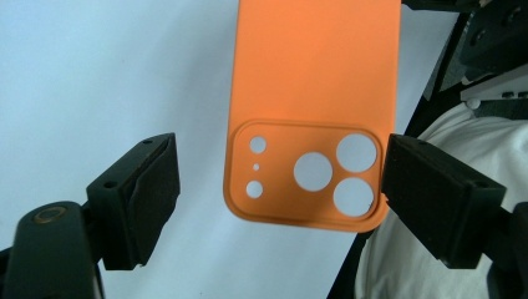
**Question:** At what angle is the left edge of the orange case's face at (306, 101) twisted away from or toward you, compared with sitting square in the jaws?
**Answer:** away from me by 5°

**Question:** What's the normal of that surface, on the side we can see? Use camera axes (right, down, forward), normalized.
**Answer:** x=-0.09, y=-0.06, z=-0.99

